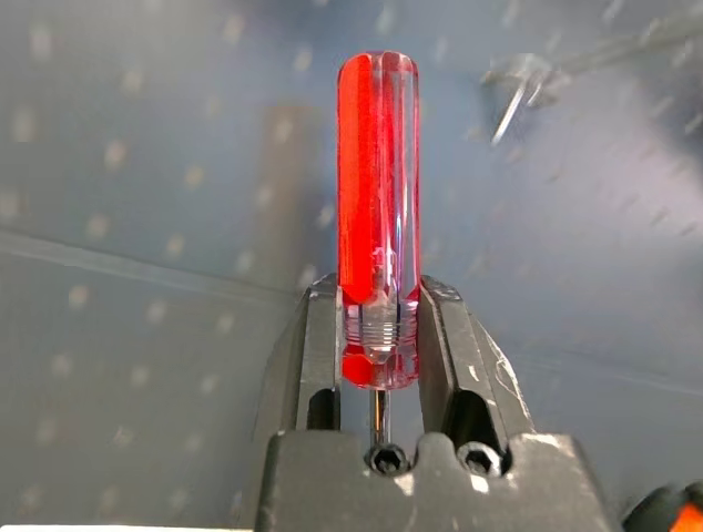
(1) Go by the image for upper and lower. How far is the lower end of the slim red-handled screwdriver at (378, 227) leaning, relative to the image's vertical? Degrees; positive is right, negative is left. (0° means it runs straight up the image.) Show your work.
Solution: Ends: lower (378, 390); upper (376, 52)
Result: 0
